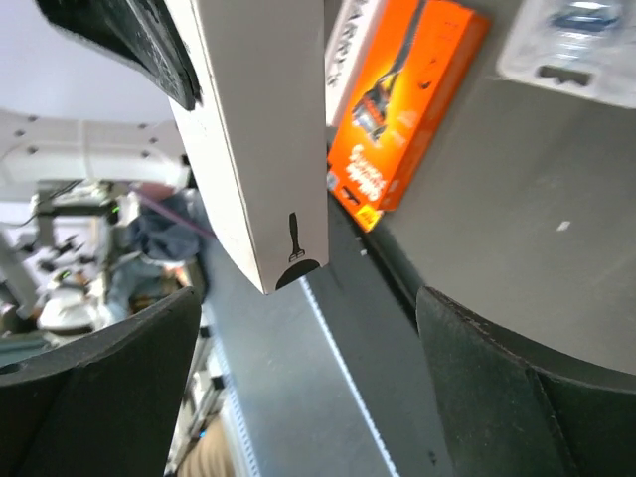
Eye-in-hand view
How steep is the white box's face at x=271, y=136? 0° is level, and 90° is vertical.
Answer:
88 deg
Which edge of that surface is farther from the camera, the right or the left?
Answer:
The right edge
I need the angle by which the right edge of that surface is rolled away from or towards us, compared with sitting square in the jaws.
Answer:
Away from us by 27 deg
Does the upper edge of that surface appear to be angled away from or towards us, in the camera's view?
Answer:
Towards us
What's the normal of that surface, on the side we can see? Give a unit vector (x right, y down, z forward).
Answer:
x=0.46, y=0.66, z=-0.59
